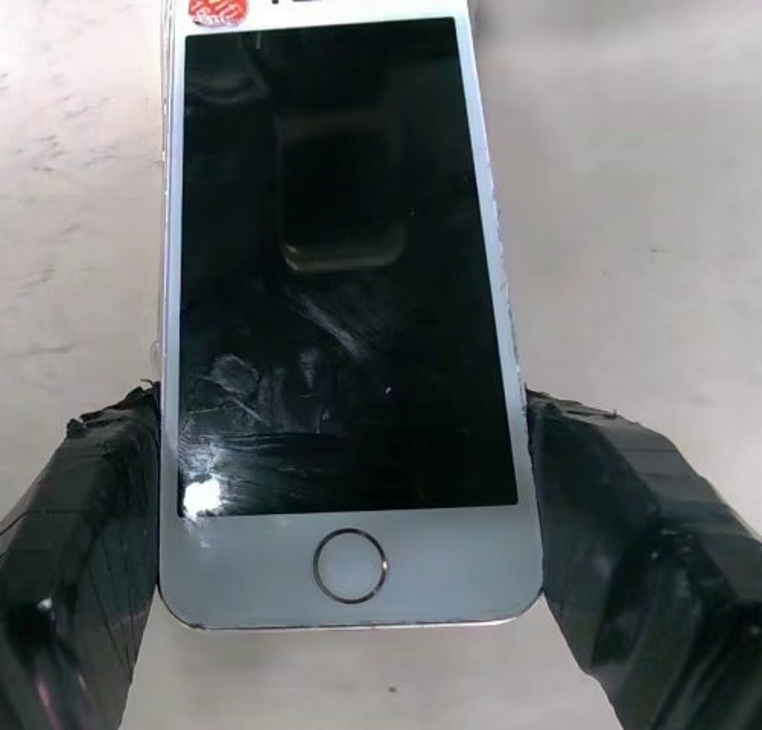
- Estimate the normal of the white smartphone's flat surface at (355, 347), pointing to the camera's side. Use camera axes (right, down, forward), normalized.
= x=0.11, y=-0.24, z=-0.96
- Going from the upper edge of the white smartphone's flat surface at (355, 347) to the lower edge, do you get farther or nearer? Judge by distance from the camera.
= Nearer
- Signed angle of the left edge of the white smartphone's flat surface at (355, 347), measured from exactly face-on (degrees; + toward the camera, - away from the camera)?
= 4
